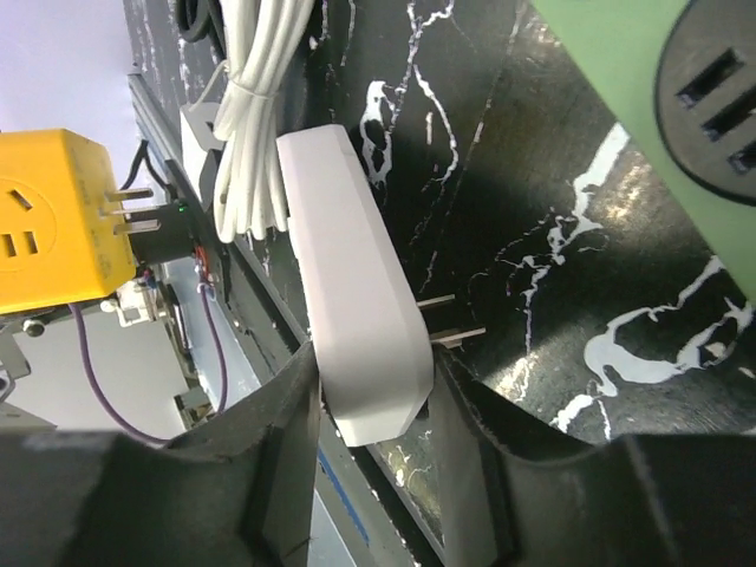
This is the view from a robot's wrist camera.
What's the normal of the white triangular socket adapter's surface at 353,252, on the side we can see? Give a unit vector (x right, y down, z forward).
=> [-0.03, -0.64, -0.77]
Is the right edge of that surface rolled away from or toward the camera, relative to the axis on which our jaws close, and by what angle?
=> Toward the camera by 1°
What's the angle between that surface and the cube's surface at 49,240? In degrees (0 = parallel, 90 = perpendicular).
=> 53°
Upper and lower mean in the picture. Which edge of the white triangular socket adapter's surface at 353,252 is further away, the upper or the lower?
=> The upper edge
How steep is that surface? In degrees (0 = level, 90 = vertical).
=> 77°
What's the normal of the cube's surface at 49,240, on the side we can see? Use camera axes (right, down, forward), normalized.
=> [0.29, 0.18, -0.94]
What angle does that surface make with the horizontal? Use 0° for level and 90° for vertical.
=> 74°
